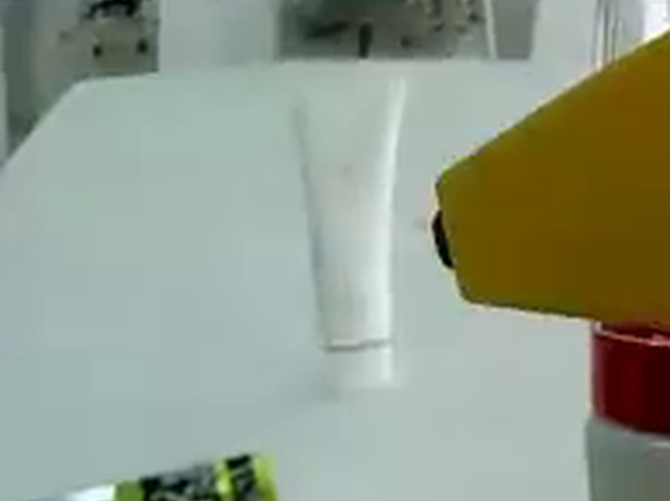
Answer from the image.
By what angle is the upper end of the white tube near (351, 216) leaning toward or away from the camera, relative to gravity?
3 deg away from the camera
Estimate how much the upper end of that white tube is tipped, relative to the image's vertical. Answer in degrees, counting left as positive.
1
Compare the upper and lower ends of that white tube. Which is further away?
The lower end
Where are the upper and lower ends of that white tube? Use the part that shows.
(353, 80) and (359, 353)
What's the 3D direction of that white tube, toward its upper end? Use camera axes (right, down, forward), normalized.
x=-0.05, y=-0.90, z=-0.43
